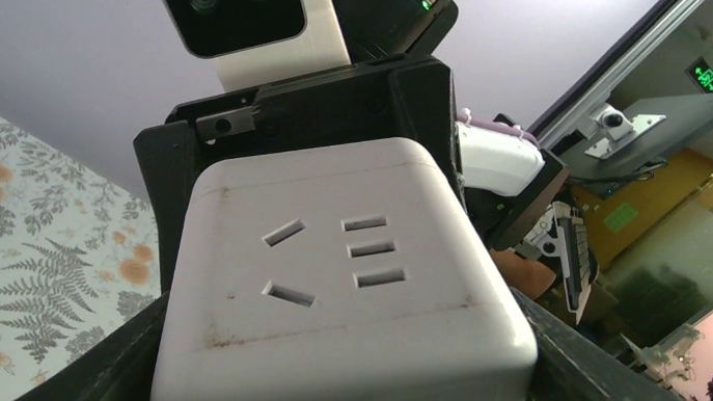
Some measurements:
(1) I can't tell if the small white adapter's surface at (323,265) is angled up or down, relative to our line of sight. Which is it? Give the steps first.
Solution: Normal (right, down, forward): [-0.05, -0.77, -0.64]
Result: up
